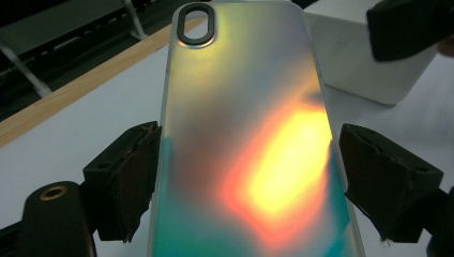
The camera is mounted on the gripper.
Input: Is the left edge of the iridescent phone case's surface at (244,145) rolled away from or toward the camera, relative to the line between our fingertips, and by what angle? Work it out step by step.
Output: Normal (right, down, forward): (0.02, -0.41, -0.91)
Line between the fingertips: (1.00, 0.00, 0.00)
Result: 1° toward
